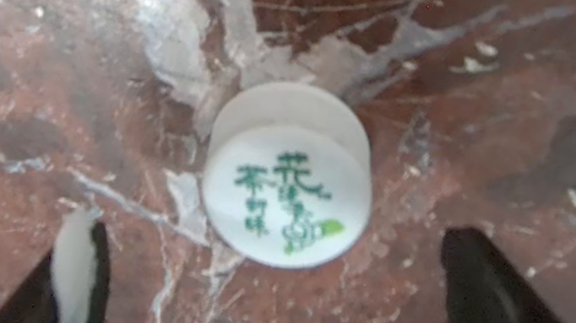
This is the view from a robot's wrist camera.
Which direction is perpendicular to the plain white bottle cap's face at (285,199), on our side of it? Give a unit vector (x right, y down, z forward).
x=-0.07, y=0.66, z=-0.75

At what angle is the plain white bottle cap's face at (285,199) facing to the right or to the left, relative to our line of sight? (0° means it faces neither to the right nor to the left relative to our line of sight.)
6° left

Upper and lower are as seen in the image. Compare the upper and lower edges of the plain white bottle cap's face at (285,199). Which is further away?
lower

